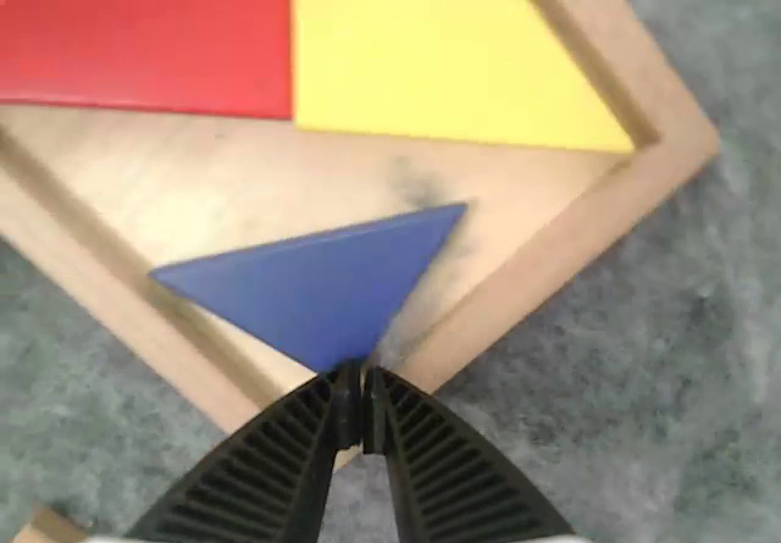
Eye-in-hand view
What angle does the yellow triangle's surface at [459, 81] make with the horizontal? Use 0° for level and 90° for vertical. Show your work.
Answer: Normal (right, down, forward): (0.09, 0.25, -0.96)
Up: (0.06, 0.21, -0.98)
Result: 3 degrees.
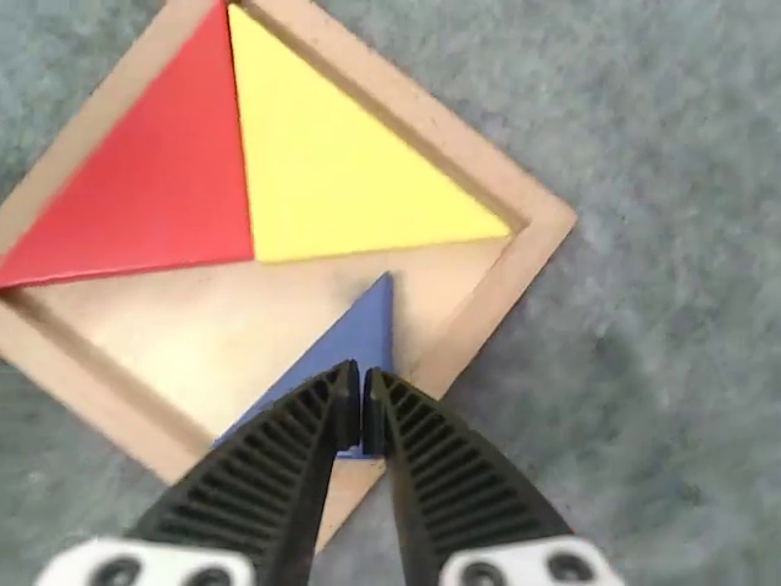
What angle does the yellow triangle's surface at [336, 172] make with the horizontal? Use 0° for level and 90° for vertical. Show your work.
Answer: Normal (right, down, forward): (0.06, -0.01, -1.00)
Up: (0.05, -0.01, -1.00)
Result: 1 degree.
